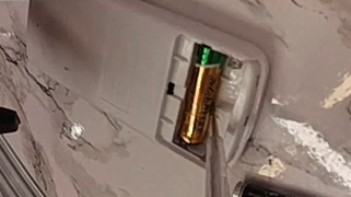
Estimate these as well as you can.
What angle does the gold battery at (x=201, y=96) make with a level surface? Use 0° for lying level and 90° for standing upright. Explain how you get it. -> Ends: upper (x=212, y=47); lower (x=190, y=144)
Axis, lower to upper (right, down, forward): (0.17, -0.89, -0.42)
Up: (-0.59, 0.25, -0.77)
Result: 0°
